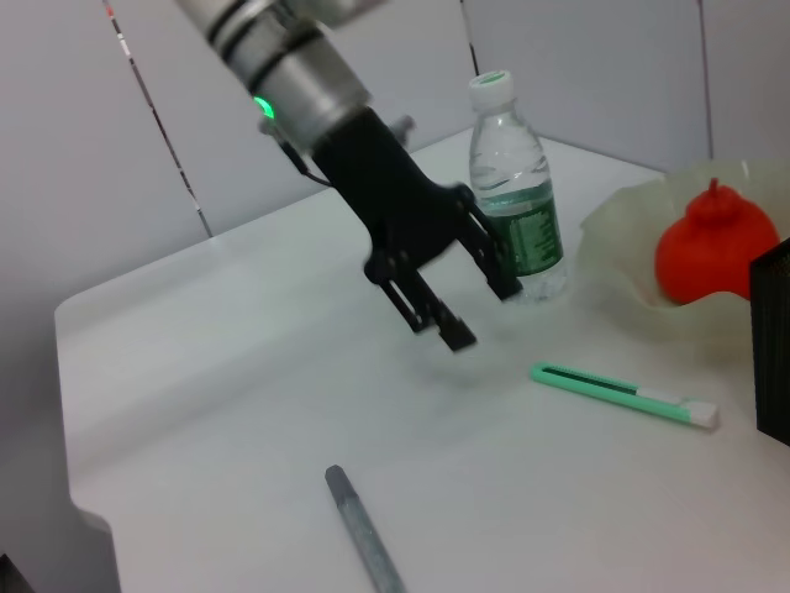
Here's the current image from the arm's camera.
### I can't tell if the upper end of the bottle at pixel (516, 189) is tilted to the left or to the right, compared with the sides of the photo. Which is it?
To the left

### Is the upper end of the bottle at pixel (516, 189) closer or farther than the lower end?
Closer

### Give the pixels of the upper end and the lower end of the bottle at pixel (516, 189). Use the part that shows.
(483, 75) and (549, 299)

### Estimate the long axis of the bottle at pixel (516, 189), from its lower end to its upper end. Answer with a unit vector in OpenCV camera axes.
(-0.33, -0.87, -0.37)

